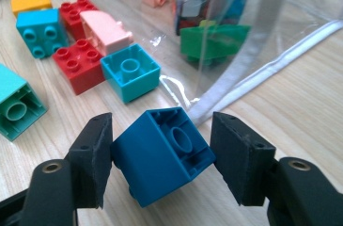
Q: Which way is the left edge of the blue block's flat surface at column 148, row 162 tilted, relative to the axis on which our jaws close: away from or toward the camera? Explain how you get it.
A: Normal (right, down, forward): [-0.47, 0.07, -0.88]
Line between the fingertips: [0.99, 0.01, 0.13]
Result: away from the camera
